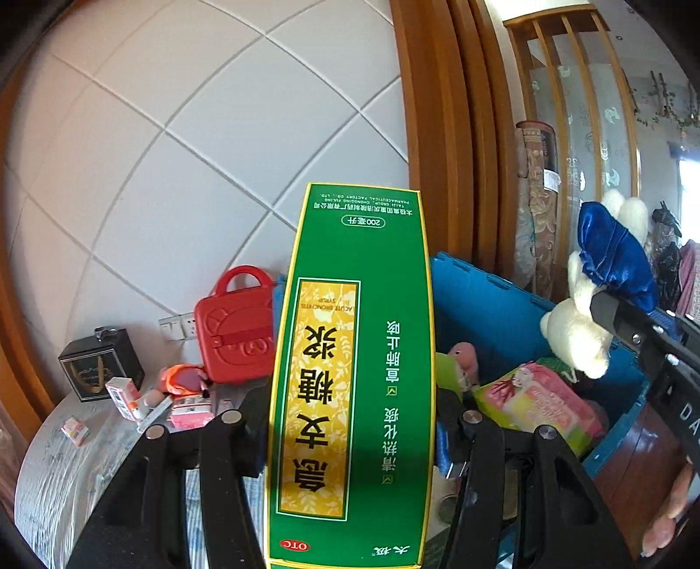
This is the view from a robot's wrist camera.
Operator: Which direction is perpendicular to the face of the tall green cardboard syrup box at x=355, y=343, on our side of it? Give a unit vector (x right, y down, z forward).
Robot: x=0.06, y=-0.41, z=-0.91
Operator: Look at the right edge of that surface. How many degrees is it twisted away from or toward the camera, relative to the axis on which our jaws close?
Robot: Away from the camera by 3 degrees
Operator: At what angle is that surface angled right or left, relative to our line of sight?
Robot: Right by 5 degrees
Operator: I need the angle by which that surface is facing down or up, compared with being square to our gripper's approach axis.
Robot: Up by 37 degrees
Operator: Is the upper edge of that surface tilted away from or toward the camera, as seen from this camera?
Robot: Away from the camera
